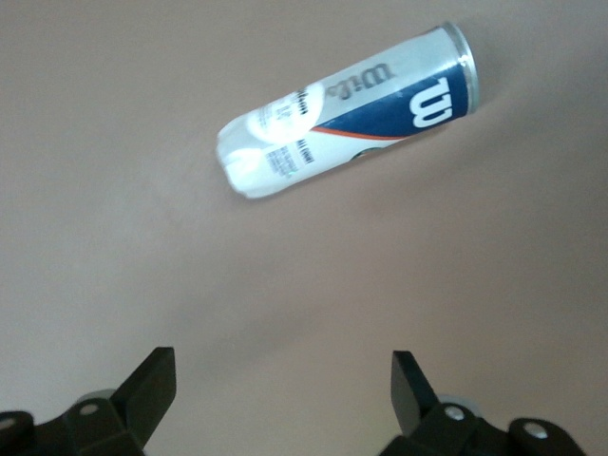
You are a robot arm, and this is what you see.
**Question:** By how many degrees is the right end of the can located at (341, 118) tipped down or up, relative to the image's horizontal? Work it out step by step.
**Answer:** Ends: right (472, 55); left (226, 174)
Result: 26° up

